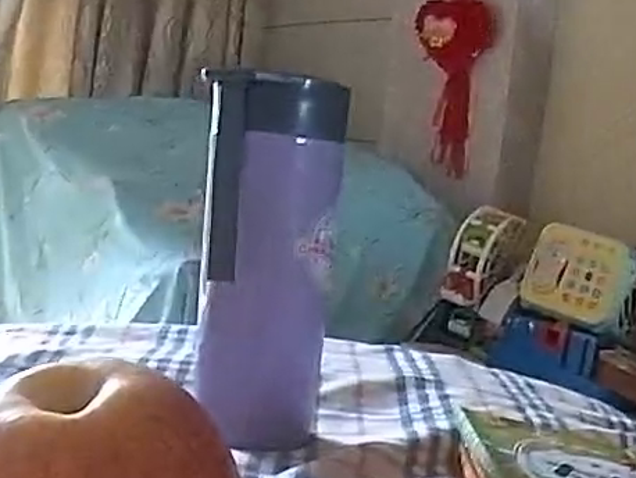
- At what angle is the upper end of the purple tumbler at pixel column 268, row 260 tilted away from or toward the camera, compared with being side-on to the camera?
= toward the camera by 7°
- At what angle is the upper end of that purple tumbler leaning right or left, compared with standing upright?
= right by 2°
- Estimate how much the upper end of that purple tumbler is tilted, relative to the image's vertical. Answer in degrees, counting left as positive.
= -8
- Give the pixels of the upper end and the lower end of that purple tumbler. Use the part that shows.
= column 294, row 74 and column 241, row 452
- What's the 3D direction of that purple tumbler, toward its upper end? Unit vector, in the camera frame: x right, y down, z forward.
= (0.16, -0.98, -0.09)
